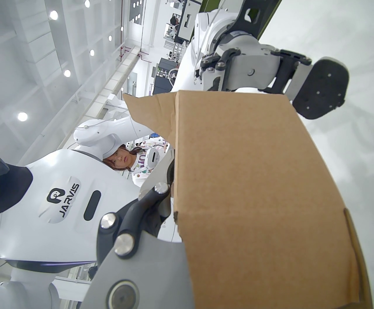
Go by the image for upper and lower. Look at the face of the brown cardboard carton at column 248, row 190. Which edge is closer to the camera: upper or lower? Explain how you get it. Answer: Normal (right, down, forward): x=0.05, y=-0.48, z=-0.88
Result: The lower edge
